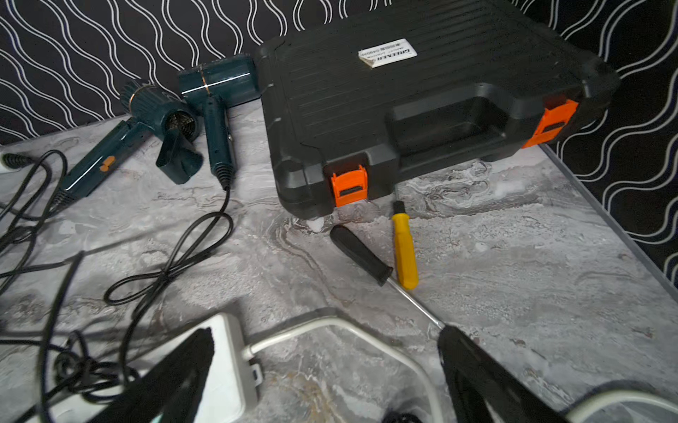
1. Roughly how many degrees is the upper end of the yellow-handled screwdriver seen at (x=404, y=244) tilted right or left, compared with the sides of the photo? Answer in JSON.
{"direction": "left", "degrees": 7}
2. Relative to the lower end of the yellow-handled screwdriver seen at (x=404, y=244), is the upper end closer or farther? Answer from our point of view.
farther
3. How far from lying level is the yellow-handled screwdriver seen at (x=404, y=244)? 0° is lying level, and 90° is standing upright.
1 deg
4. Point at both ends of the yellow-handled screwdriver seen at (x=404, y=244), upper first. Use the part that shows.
(x=399, y=201) and (x=409, y=290)
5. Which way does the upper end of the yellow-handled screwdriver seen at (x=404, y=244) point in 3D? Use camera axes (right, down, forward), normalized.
[0.03, -0.86, 0.50]
